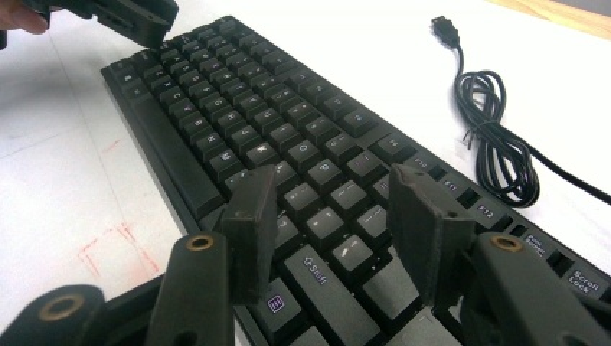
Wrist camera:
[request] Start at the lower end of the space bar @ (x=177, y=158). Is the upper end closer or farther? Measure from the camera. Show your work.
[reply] Ends: upper (x=142, y=101); lower (x=210, y=211)
Axis, lower to upper (right, down, forward): (-0.58, -0.60, 0.55)
Result: farther
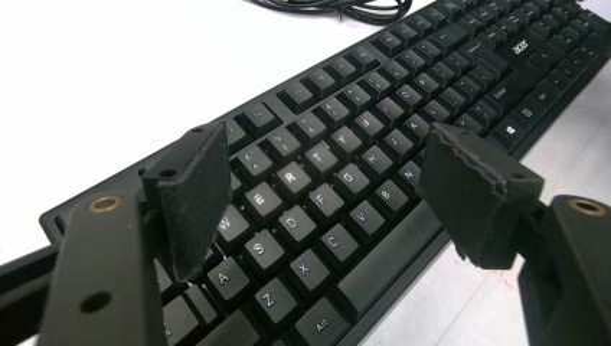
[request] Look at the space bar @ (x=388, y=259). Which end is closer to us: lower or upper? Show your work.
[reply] Ends: lower (x=342, y=308); upper (x=434, y=211)
Axis, upper to lower (right, down, forward): (-0.73, 0.53, -0.43)
Result: the lower end
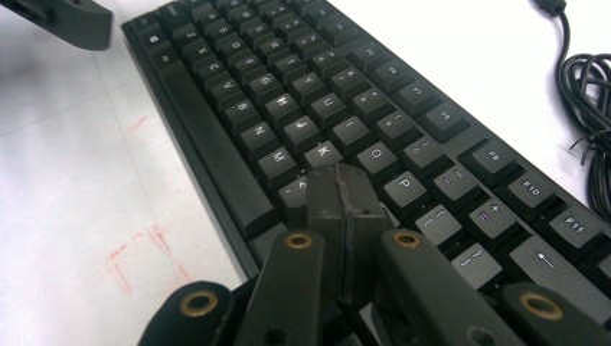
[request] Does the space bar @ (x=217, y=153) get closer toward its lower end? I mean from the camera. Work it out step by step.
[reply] Ends: lower (x=262, y=230); upper (x=168, y=67)
Axis, upper to lower (right, down, forward): (0.52, 0.71, -0.48)
Result: yep
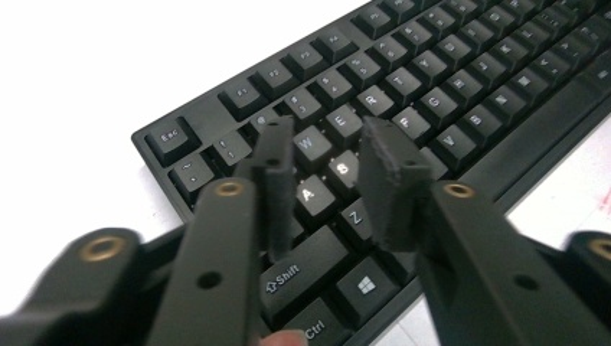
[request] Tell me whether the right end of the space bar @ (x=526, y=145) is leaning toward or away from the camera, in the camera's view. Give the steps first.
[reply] Ends: right (x=590, y=86); left (x=475, y=193)
Axis, left to right (right, down, forward): (0.78, -0.56, 0.27)
Result: away from the camera
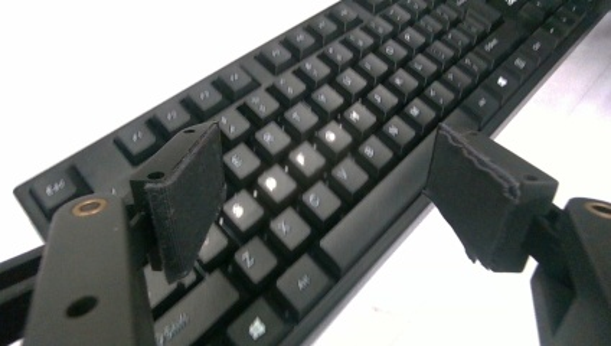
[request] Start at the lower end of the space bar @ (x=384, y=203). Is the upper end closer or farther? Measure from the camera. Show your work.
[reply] Ends: upper (x=442, y=137); lower (x=328, y=267)
Axis, lower to upper (right, down, forward): (0.68, -0.62, 0.39)
Result: farther
